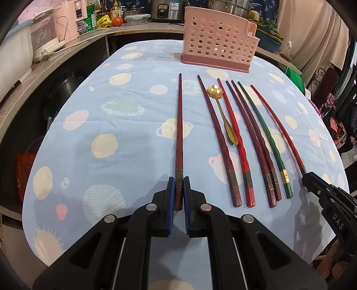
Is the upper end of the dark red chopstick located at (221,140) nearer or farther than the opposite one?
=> farther
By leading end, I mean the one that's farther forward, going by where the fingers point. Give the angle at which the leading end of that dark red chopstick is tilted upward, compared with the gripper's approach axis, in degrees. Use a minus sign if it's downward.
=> 41
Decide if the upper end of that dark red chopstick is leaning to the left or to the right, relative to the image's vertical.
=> left
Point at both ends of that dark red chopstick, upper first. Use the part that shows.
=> (197,75) and (238,206)
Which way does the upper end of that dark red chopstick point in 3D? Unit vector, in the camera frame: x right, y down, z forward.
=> (-0.08, -0.83, 0.55)
